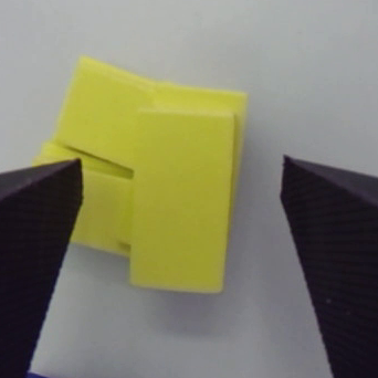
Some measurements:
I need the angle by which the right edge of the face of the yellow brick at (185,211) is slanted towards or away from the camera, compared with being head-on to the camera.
6° towards the camera
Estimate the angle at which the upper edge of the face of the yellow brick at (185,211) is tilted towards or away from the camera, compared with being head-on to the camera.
15° towards the camera
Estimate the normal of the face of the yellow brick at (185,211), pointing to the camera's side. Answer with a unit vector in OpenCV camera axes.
x=-0.09, y=0.22, z=-0.97
